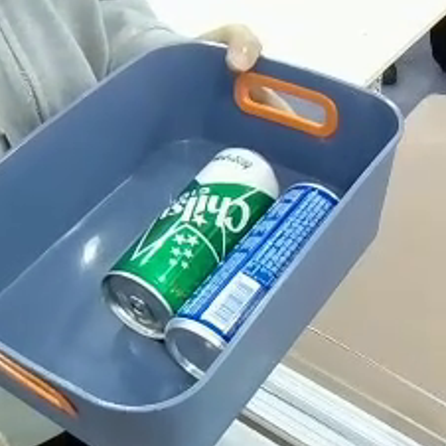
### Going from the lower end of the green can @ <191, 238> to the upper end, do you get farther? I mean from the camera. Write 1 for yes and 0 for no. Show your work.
Ends: upper <265, 161>; lower <118, 317>
Axis, lower to upper (right, down, forward): (0.55, -0.61, 0.57)
Result: 1

